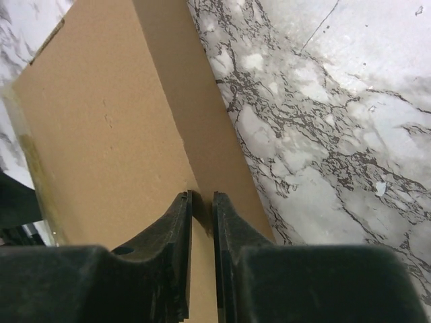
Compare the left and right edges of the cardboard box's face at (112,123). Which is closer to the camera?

right

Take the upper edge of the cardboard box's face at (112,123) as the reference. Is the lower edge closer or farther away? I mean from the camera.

farther away

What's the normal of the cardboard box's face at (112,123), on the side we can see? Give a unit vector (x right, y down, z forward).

(-0.52, 0.19, -0.83)

